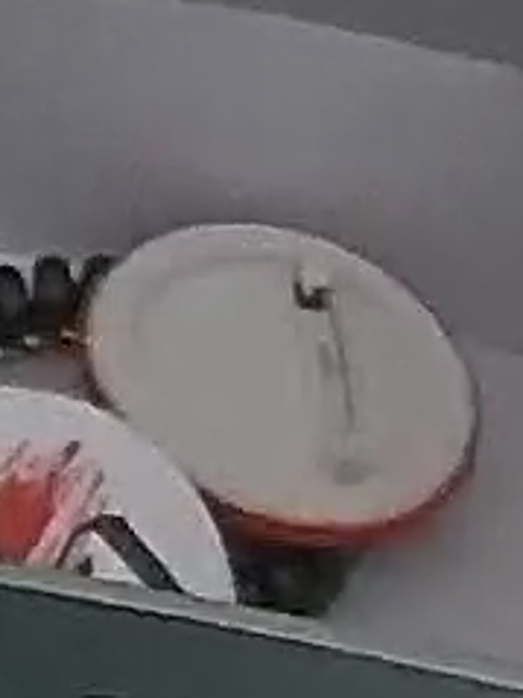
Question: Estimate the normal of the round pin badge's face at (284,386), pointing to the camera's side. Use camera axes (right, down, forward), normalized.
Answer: [0.21, -0.70, -0.68]

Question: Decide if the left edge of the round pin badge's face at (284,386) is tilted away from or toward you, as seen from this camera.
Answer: toward me

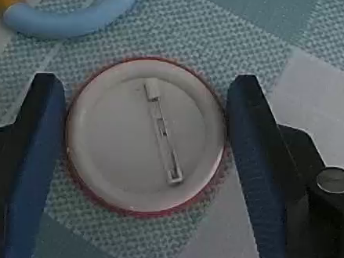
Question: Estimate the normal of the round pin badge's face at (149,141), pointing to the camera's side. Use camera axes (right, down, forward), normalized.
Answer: [0.08, -0.11, -0.99]

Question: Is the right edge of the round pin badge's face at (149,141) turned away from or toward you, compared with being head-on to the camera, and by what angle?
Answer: away from me by 2 degrees

